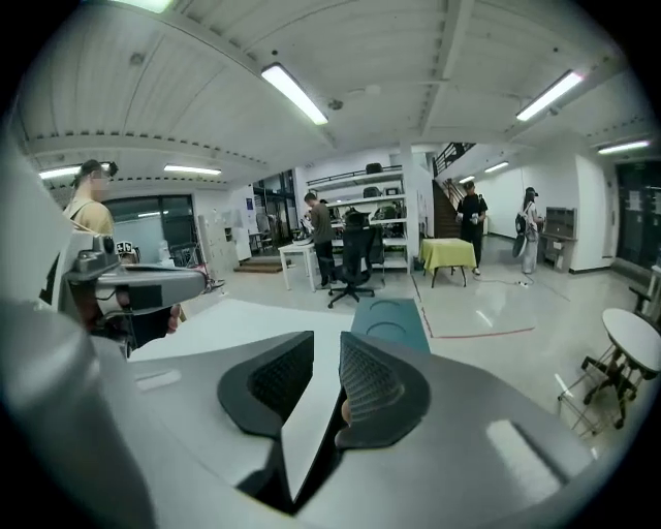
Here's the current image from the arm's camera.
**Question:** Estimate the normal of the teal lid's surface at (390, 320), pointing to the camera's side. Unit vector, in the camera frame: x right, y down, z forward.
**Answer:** (-0.09, -0.95, -0.29)

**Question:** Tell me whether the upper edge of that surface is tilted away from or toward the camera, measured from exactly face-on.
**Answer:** Away from the camera.

